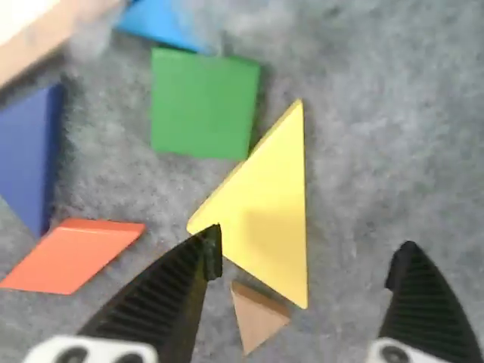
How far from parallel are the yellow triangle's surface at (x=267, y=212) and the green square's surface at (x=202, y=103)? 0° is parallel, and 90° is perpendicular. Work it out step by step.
Normal (right, down, forward): (0.01, 0.42, -0.91)
Other normal: (0.05, 0.43, -0.90)
Result: 2 deg
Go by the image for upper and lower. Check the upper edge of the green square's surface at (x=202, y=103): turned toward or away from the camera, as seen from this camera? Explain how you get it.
Normal (right, down, forward): (0.05, 0.43, -0.90)
Result: toward
